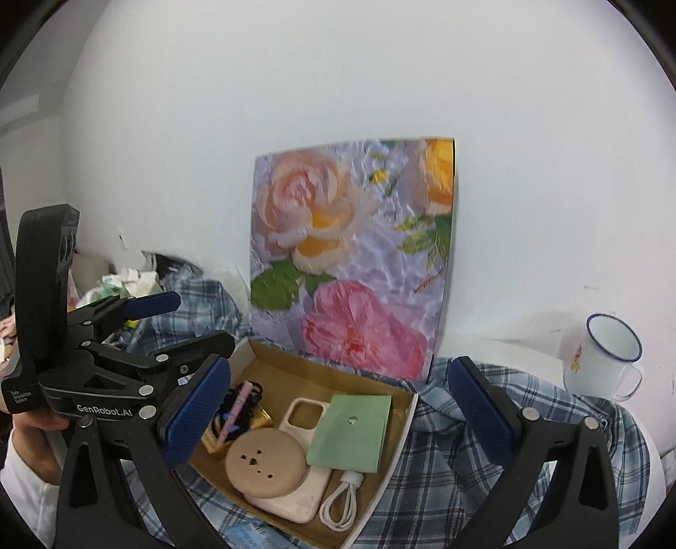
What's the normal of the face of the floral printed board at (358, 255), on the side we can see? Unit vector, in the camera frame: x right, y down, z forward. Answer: (-0.47, 0.13, -0.87)
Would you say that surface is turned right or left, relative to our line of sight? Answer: left
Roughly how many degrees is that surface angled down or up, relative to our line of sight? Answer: 4 degrees down
